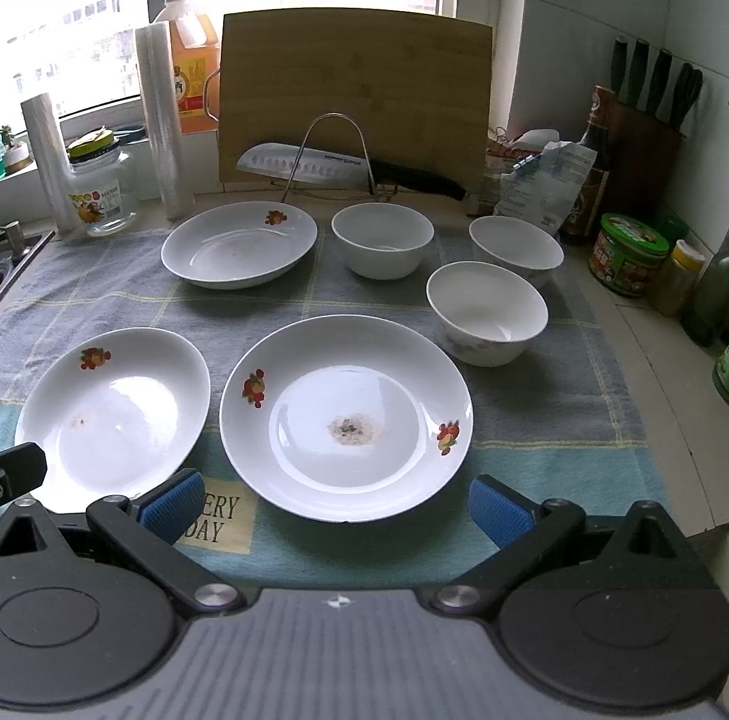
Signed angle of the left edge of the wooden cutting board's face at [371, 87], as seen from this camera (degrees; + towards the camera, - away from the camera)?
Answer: 3
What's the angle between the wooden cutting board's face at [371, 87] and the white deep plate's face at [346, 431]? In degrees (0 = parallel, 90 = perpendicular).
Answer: 70°
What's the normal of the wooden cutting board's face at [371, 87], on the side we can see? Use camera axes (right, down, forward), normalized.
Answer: x=0.02, y=0.47, z=-0.88
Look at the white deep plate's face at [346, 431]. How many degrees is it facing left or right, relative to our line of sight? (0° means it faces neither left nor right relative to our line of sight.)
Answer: 1° right
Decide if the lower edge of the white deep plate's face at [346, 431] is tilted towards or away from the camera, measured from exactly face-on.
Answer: towards
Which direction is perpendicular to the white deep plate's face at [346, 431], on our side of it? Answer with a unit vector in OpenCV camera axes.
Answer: x=0.04, y=-0.67, z=-0.74
